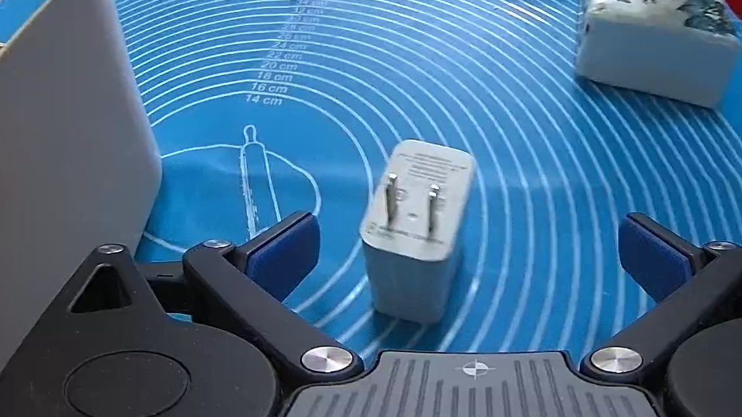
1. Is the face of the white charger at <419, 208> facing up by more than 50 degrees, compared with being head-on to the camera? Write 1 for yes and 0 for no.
0
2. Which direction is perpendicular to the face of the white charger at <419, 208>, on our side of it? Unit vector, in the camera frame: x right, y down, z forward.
(-0.07, -0.57, -0.82)
